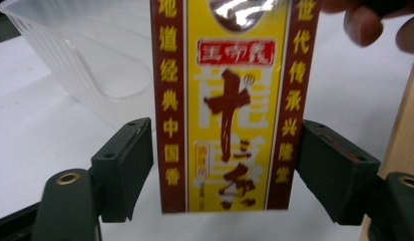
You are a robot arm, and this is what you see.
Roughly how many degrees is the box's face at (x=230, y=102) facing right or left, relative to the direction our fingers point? 1 degree right
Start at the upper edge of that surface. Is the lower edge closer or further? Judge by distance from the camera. Further
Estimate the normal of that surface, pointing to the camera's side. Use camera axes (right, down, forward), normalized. [0.04, 0.30, -0.95]
